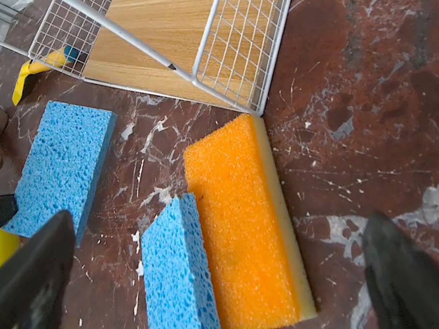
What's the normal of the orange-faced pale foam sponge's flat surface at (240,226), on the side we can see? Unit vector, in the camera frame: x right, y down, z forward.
[-0.65, -0.16, -0.74]
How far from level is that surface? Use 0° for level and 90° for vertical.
2 degrees
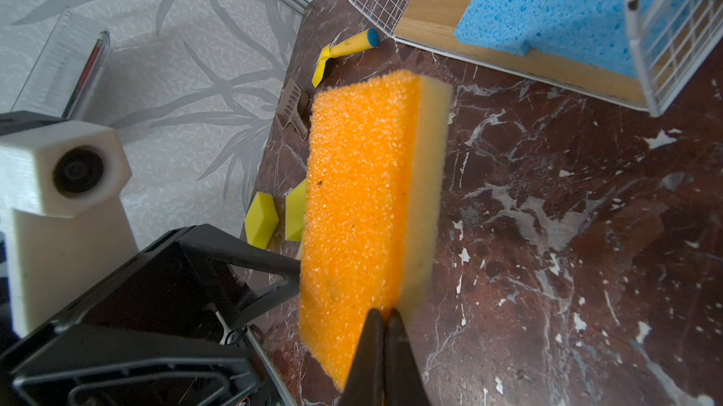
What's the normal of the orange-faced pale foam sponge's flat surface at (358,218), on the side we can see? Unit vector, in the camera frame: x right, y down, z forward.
[-0.80, 0.01, -0.60]
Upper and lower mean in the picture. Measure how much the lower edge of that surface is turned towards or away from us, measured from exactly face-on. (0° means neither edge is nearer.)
4 degrees away
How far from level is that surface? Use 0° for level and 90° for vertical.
12 degrees
